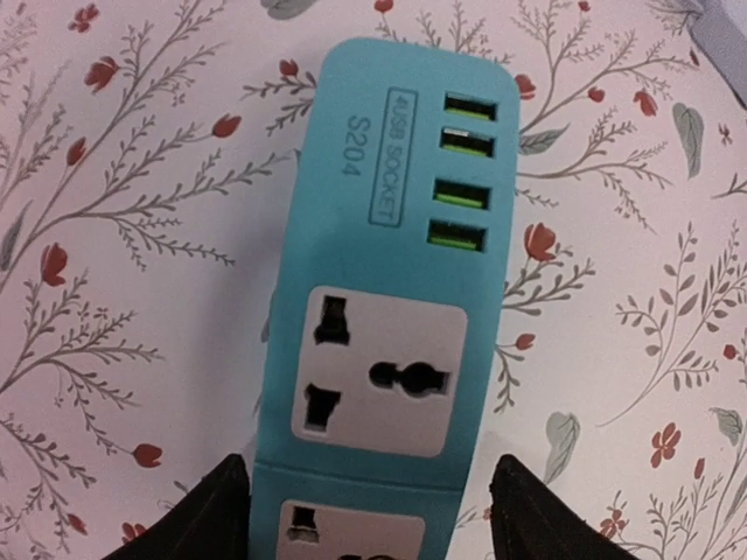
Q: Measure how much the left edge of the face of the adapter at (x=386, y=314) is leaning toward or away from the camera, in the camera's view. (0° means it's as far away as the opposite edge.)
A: 5 degrees toward
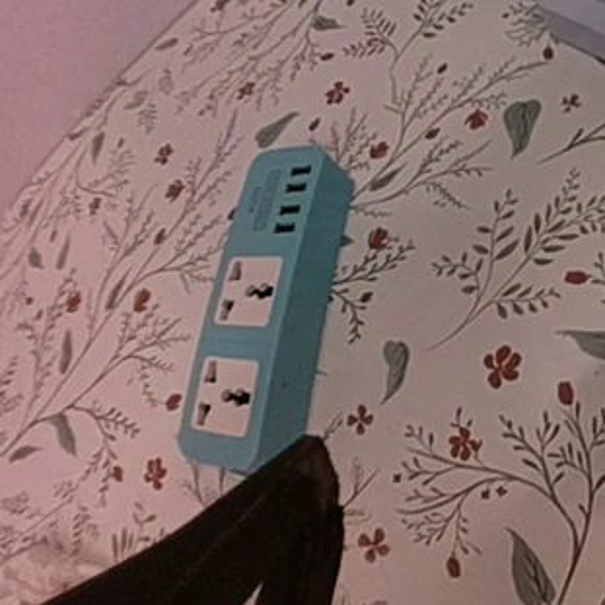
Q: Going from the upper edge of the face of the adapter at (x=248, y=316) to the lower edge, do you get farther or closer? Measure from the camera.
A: closer
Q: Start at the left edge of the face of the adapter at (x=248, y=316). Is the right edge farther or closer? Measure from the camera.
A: closer
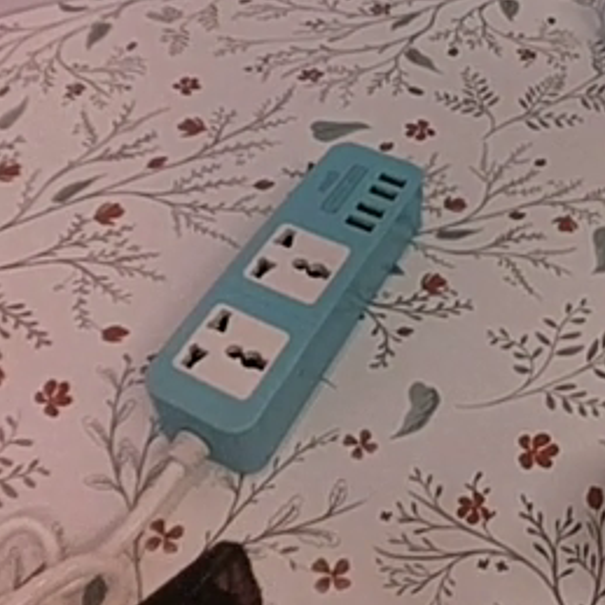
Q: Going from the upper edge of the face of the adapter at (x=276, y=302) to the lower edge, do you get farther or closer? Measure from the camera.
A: closer
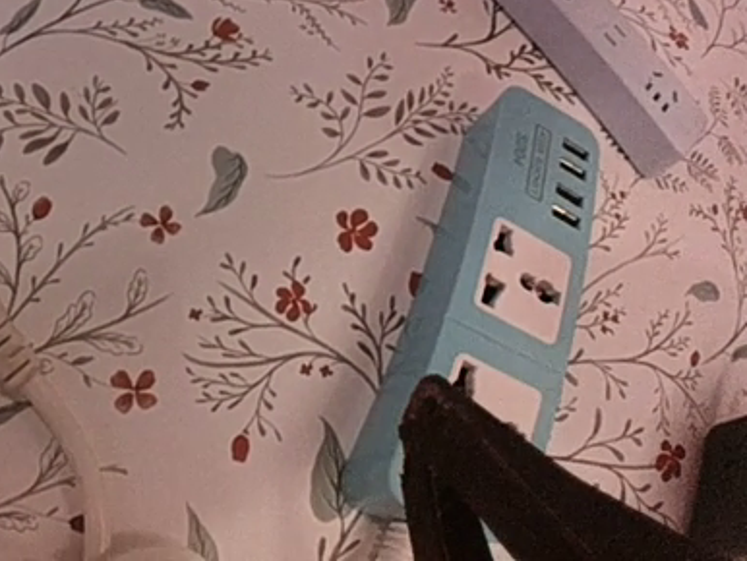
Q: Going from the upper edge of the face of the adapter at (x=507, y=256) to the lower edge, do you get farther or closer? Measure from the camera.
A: closer
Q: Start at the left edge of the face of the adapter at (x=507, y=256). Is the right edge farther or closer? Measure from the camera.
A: farther
